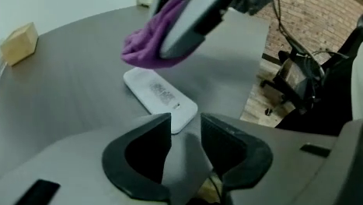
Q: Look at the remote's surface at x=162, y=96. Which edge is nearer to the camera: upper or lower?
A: lower
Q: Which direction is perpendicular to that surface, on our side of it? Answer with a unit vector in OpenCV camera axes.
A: [0.06, -0.52, -0.85]
